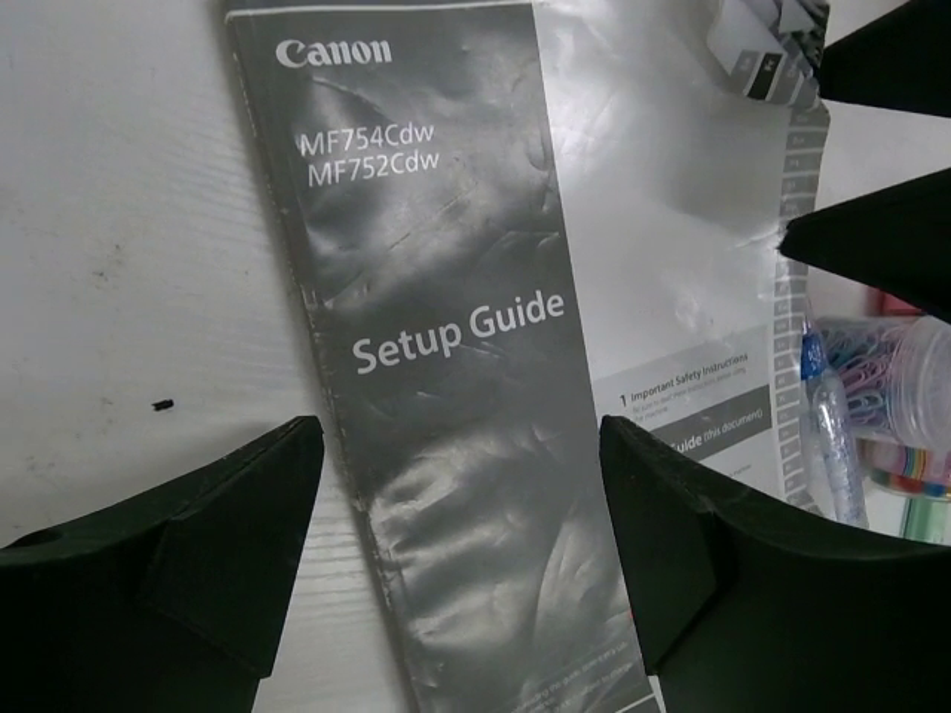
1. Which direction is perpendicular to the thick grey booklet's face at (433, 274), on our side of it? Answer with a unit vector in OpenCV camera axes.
[0.45, 0.07, -0.89]
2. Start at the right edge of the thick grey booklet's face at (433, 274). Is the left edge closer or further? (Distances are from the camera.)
Closer
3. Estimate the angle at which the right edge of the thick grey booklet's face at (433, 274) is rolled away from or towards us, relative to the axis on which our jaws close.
Away from us by 27°
